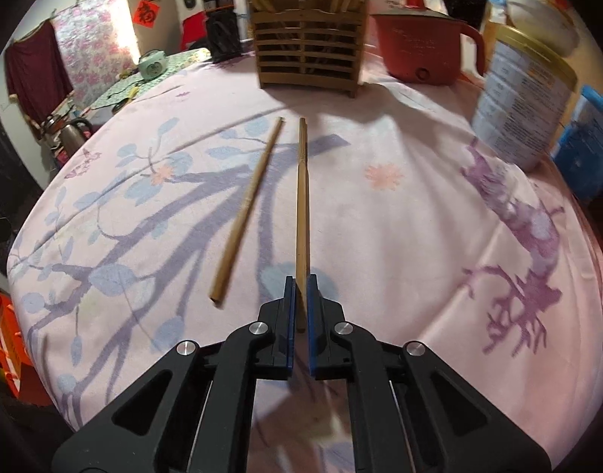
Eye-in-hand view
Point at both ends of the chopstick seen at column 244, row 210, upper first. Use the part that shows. column 282, row 117 and column 214, row 305
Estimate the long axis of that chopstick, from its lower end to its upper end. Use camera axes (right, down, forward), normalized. x=0.14, y=-0.84, z=0.52
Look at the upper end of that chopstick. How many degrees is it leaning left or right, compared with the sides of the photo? 20 deg right
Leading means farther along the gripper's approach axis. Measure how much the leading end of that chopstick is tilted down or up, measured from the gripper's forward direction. 40 deg up
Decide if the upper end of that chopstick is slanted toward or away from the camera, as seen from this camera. Away from the camera
